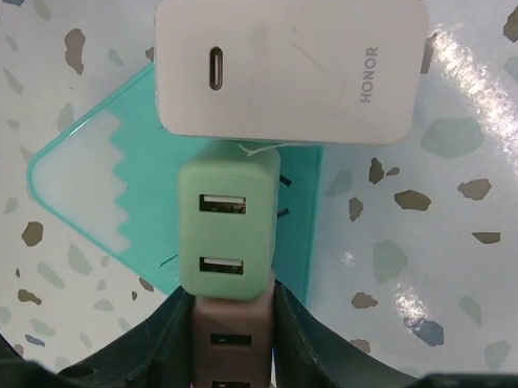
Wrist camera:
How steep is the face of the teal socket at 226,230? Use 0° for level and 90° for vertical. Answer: 13°
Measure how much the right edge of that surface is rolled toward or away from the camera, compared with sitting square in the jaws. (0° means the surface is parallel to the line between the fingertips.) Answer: Toward the camera by 5°
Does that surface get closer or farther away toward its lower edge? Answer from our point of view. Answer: Farther away
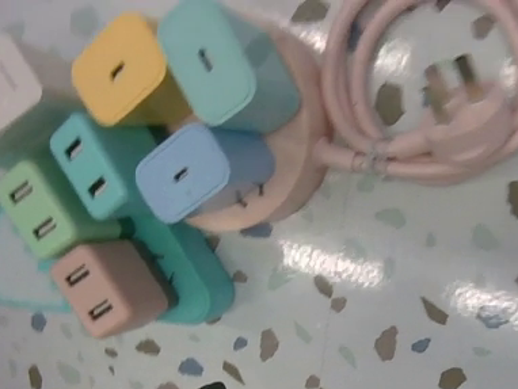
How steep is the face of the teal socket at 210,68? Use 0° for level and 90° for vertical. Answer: 4°
